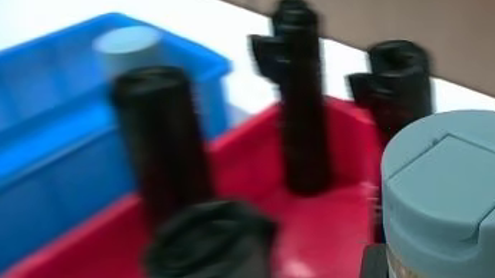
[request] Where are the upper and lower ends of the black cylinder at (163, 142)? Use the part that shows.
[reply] (141, 67) and (184, 216)
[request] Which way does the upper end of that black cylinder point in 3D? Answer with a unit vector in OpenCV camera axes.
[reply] [-0.17, -0.83, -0.54]
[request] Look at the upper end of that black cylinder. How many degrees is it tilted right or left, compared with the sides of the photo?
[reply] Left by 16 degrees.
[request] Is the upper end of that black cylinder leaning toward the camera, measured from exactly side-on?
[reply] Yes.
